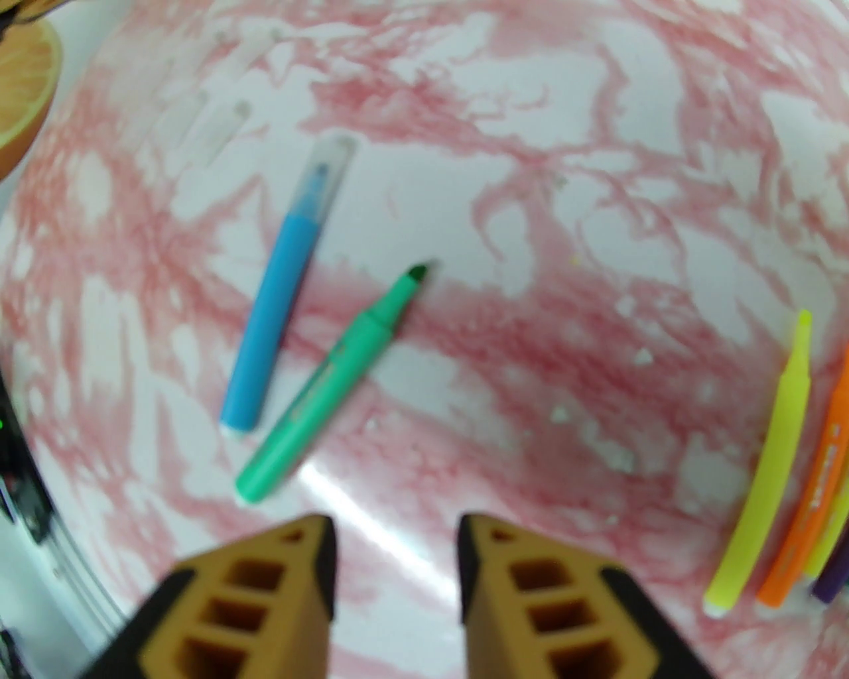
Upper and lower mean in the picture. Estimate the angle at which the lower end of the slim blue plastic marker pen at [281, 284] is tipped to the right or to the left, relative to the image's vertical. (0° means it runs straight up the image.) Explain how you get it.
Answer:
Ends: lower [236, 436]; upper [338, 134]
Result: 19 degrees to the left.
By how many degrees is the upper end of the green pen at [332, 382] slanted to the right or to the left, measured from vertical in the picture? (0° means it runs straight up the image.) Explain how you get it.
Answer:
Ends: upper [425, 265]; lower [242, 498]
Result: 38 degrees to the right.
